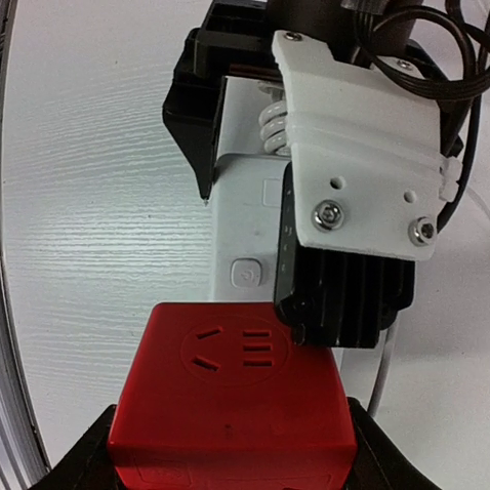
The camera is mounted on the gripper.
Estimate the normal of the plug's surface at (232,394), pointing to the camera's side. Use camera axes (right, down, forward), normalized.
(0.02, -0.91, -0.42)

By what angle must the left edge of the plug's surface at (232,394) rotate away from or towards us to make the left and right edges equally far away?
0 degrees

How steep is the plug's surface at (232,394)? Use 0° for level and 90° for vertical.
72 degrees

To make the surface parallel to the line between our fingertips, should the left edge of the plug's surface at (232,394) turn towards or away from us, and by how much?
turn it away from us by 1 degree

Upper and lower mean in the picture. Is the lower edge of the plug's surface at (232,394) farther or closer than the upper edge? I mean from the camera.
closer

